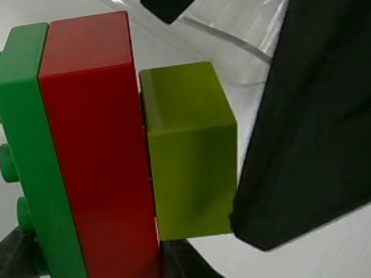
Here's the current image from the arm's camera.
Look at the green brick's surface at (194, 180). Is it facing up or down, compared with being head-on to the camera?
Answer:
down
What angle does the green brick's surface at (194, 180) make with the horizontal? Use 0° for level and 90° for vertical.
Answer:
34°
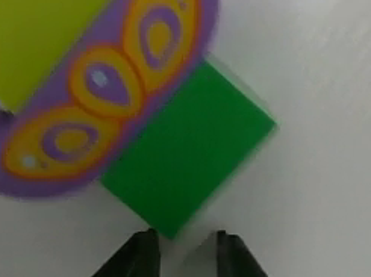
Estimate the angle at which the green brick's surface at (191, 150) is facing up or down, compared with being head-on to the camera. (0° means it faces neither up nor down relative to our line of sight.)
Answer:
15° down
